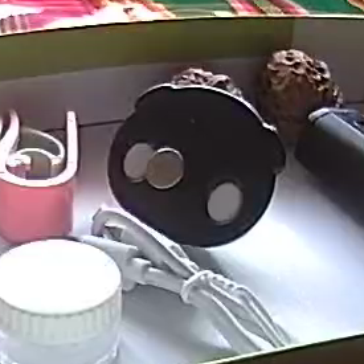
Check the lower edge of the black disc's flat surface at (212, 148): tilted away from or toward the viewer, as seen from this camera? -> toward
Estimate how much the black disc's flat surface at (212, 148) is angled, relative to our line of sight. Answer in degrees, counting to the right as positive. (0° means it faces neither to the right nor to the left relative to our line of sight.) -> -21
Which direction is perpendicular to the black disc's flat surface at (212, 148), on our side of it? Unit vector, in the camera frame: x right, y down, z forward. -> x=-0.38, y=-0.22, z=-0.90
